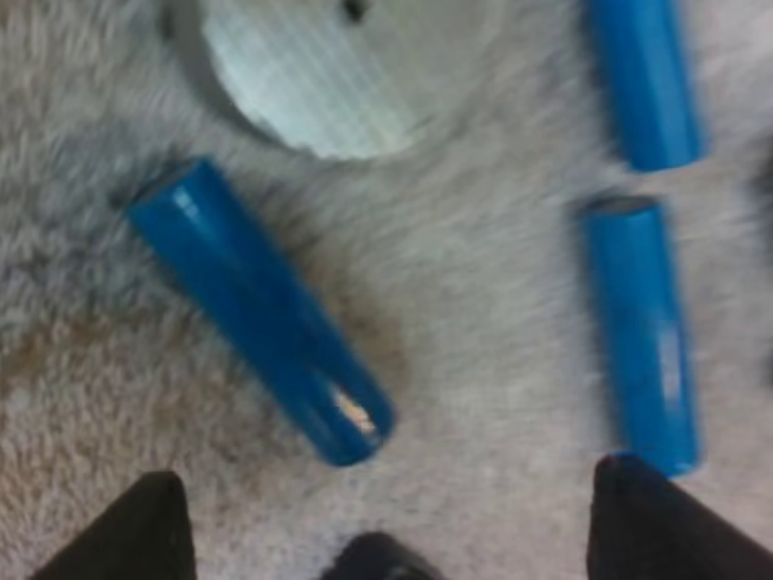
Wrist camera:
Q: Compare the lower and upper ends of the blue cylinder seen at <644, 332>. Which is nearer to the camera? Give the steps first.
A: Ends: upper <616, 197>; lower <673, 474>
Axis, lower to upper (right, down, forward): x=-0.26, y=-0.93, z=-0.27
Result: Upper
